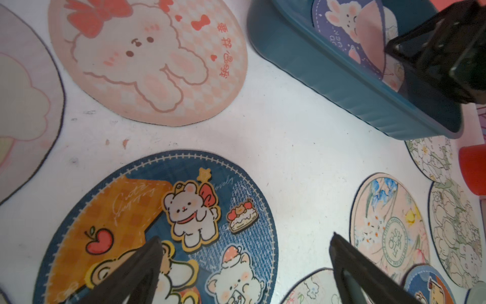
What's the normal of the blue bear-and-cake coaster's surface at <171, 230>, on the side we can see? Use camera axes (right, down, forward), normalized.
[0.38, -0.19, -0.91]

